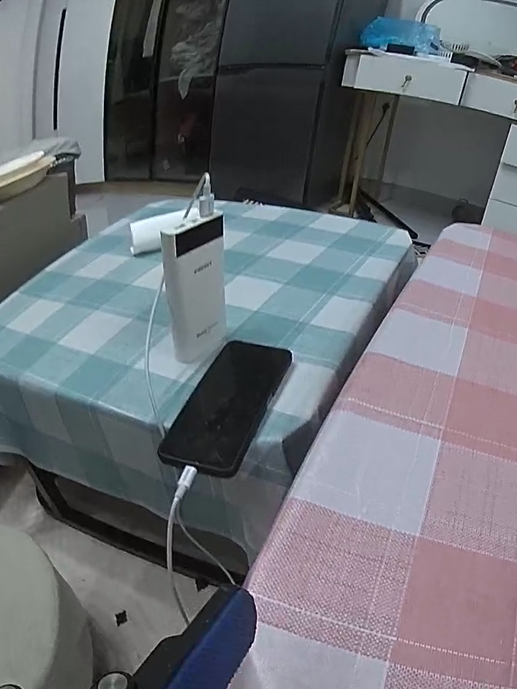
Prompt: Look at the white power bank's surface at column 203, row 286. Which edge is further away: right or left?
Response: right

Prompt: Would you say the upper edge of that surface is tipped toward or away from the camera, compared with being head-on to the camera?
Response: toward

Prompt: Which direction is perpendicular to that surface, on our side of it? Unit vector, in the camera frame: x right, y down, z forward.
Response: (0.77, 0.31, -0.55)

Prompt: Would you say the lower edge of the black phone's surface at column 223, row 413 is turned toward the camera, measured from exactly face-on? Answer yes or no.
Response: yes

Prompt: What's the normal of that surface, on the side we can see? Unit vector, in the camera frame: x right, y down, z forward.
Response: (-0.03, -0.80, -0.60)

